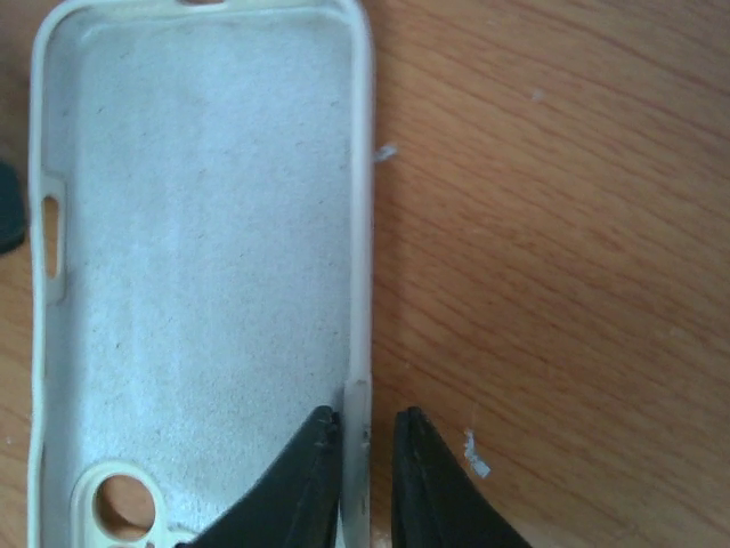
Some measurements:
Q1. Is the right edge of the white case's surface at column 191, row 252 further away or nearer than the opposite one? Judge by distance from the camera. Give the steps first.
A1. Normal (right, down, forward): x=-0.17, y=0.02, z=-0.98
Result: nearer

